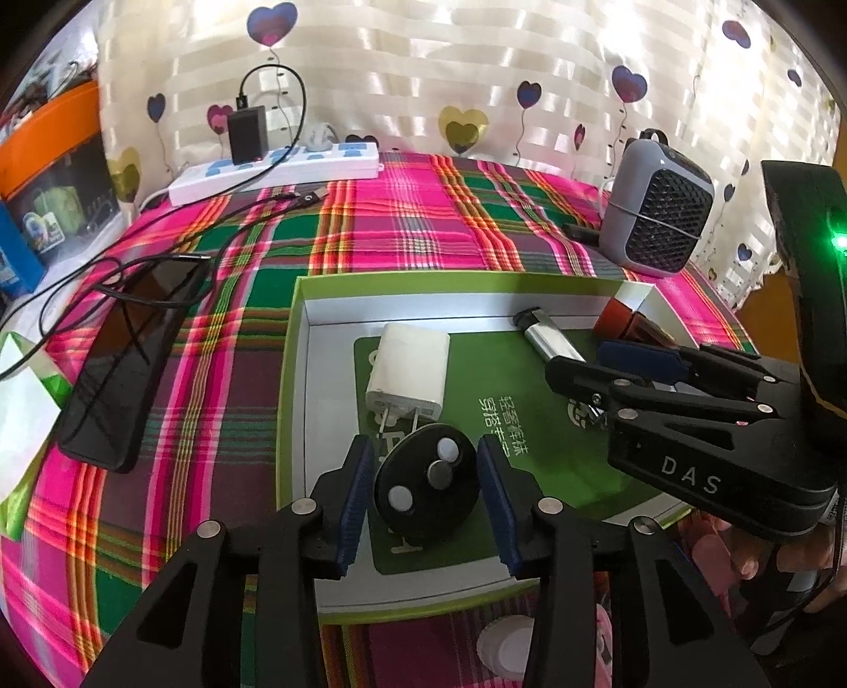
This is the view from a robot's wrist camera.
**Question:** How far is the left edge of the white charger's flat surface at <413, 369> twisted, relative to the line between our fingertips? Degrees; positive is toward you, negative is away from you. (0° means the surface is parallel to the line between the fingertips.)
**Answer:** 8

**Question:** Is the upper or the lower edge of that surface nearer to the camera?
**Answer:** lower

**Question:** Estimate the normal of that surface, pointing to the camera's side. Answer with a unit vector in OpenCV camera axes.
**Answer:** [0.15, -0.62, -0.77]

